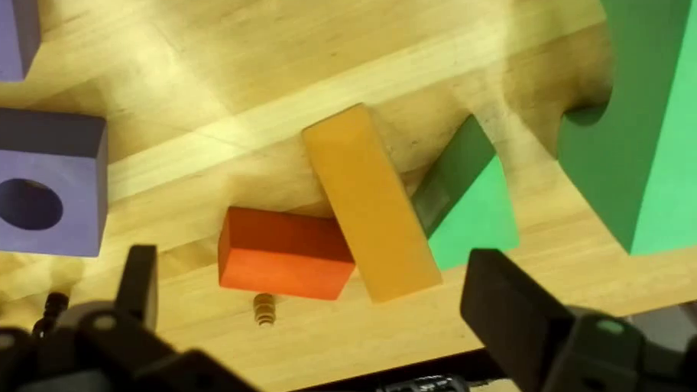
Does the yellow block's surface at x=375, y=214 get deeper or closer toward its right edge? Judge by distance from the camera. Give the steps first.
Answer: Normal (right, down, forward): (-0.20, 0.00, -0.98)
Result: closer
